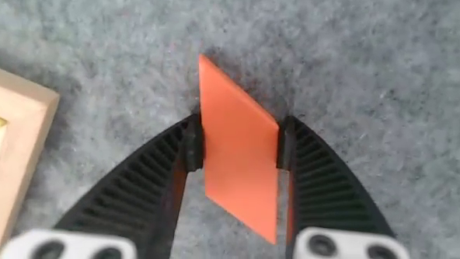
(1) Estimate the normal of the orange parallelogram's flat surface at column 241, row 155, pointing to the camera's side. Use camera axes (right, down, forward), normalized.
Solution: [-0.07, 0.50, -0.86]
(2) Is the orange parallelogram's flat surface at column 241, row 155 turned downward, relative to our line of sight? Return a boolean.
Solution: true
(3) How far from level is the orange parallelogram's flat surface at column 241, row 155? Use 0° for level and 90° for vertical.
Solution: 8°
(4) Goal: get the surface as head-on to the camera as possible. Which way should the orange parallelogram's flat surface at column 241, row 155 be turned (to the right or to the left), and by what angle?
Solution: turn it right by 3°
